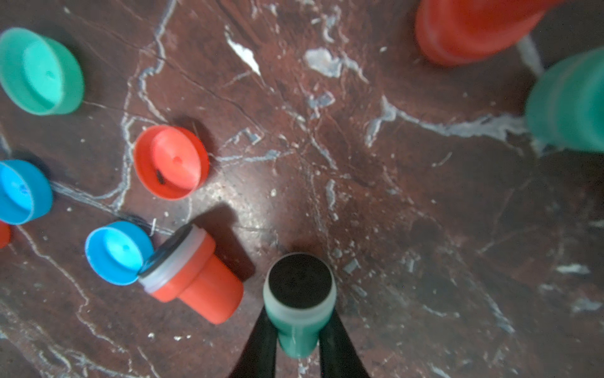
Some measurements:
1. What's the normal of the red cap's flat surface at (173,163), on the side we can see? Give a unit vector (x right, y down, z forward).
[-0.12, 0.35, -0.93]
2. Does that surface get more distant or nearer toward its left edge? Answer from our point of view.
more distant
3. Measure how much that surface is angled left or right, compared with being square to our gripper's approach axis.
8 degrees left
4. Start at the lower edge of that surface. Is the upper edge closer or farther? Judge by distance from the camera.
closer
